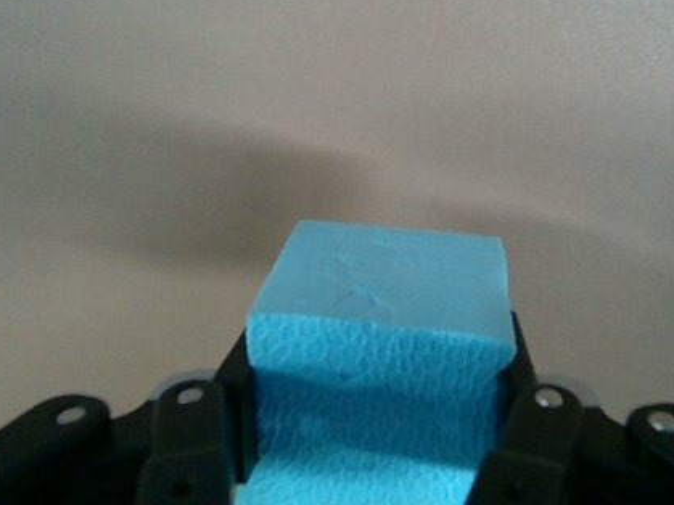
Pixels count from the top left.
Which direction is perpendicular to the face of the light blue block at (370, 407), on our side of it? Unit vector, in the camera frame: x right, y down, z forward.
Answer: [-0.17, 0.34, -0.92]
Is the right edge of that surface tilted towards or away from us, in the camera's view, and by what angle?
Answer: 7 deg towards us
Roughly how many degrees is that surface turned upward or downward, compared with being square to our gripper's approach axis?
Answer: 4 deg downward
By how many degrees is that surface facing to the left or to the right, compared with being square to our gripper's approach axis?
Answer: 2 deg to the left
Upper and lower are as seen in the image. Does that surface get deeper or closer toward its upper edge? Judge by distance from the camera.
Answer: closer
